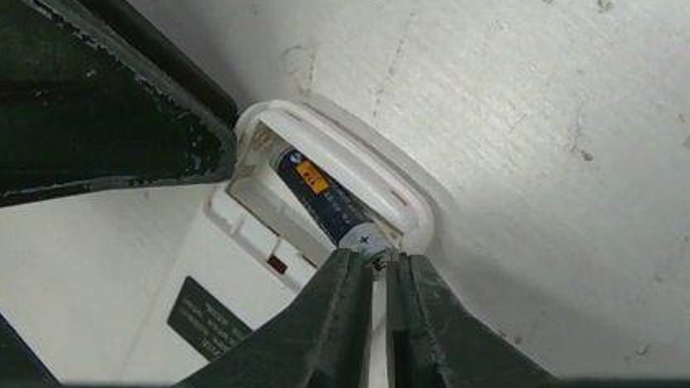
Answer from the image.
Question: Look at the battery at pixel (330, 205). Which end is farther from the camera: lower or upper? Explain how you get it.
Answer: Ends: upper (278, 153); lower (382, 257)
Axis, lower to upper (right, down, forward): x=-0.63, y=-0.62, z=0.46
Result: The upper end.

